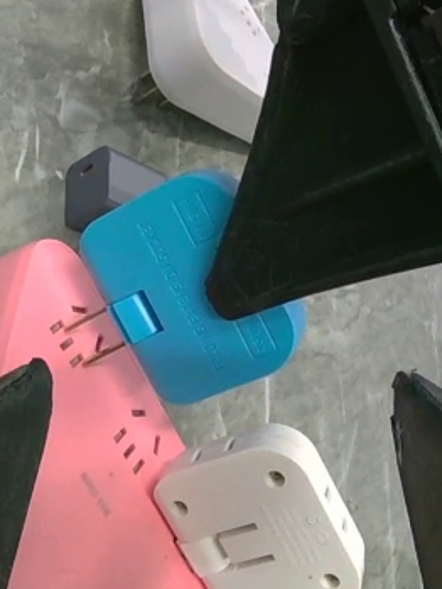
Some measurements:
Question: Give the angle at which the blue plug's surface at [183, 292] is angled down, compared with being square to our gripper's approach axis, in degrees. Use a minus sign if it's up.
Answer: -35

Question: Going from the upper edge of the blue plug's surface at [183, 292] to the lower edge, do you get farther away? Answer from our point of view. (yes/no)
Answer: Yes

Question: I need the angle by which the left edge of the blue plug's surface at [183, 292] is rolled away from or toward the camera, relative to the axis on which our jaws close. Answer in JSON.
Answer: {"direction": "away", "degrees": 15}

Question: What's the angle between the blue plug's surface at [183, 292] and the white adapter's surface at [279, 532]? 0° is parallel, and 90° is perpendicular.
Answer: 3 deg

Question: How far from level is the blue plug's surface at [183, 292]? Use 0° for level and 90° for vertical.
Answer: 75 deg

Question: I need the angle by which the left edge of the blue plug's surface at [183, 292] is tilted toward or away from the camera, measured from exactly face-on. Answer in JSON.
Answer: {"direction": "away", "degrees": 22}

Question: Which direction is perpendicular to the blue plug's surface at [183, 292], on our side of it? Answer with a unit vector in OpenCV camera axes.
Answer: (-0.31, 0.24, -0.92)

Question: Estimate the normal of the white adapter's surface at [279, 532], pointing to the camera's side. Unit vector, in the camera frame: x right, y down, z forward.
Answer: (-0.34, 0.28, -0.90)

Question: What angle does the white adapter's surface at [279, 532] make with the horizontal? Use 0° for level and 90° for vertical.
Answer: 78 deg

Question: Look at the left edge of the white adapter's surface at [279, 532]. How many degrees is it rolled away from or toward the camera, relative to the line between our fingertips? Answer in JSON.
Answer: {"direction": "away", "degrees": 17}

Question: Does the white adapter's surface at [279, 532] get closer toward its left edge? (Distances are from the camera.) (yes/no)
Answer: No

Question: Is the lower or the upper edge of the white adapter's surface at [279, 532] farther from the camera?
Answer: The lower edge

